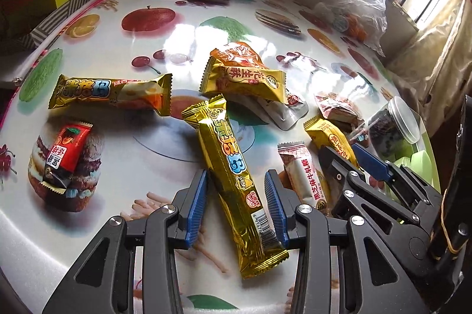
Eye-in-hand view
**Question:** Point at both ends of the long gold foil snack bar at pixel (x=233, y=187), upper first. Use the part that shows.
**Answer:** (x=202, y=100) and (x=268, y=271)

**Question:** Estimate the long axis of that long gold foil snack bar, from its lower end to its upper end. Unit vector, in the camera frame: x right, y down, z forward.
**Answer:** [-0.36, -0.92, 0.18]

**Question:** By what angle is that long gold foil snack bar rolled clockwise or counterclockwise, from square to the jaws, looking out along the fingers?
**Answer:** Counterclockwise by 25 deg

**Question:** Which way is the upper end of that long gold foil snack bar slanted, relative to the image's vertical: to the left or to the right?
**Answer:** To the left

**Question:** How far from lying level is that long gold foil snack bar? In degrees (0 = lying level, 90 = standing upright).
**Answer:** 3 deg

